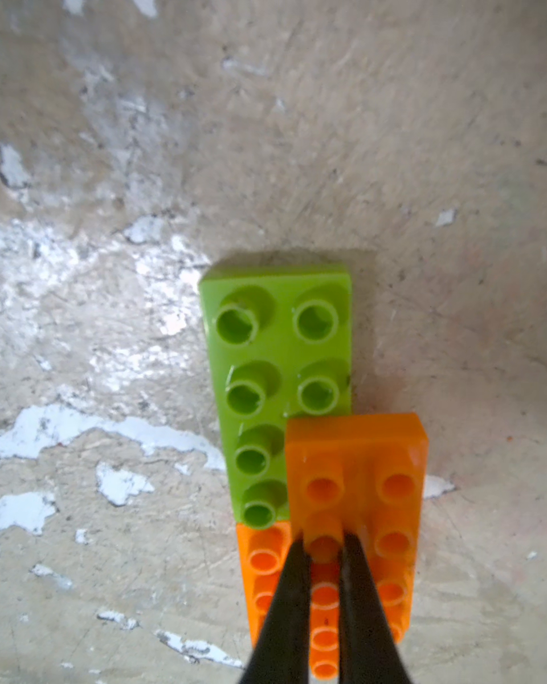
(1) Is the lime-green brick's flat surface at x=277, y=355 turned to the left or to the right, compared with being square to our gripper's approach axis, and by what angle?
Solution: 4 deg to the right
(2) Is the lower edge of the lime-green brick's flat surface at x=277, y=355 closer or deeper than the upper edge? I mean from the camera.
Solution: deeper
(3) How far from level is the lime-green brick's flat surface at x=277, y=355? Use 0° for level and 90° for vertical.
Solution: 3 deg
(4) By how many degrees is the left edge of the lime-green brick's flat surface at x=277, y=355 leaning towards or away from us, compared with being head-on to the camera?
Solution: 3 deg away from us
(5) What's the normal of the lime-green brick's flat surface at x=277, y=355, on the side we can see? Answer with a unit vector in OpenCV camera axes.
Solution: [-0.05, 0.36, -0.93]
